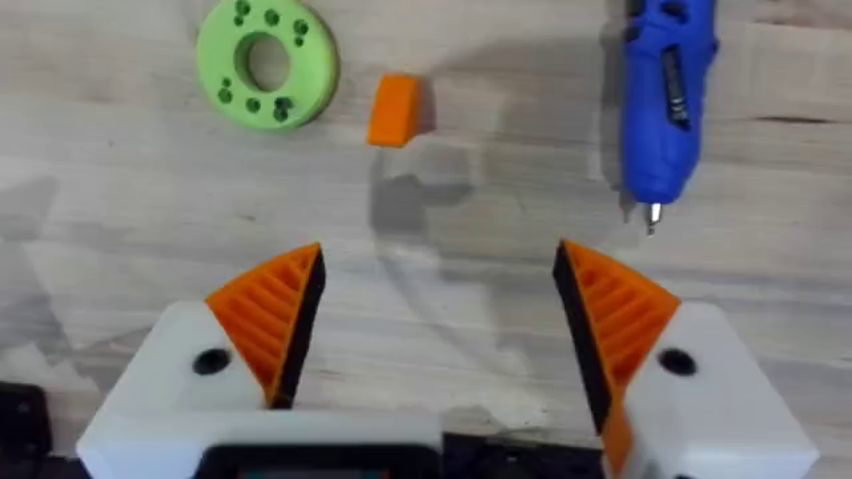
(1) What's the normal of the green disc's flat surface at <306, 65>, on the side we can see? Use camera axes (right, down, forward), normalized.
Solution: [-0.07, 0.26, -0.96]
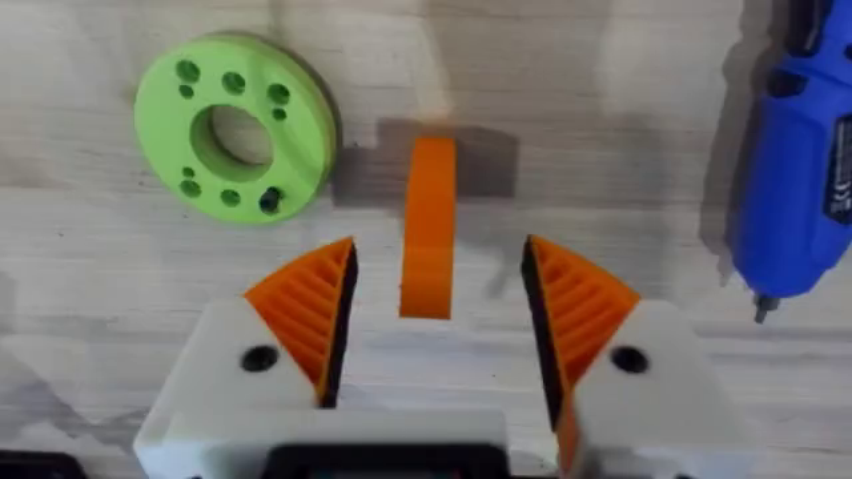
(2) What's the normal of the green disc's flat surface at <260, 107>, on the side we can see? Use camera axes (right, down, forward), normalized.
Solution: [-0.05, 0.54, -0.84]
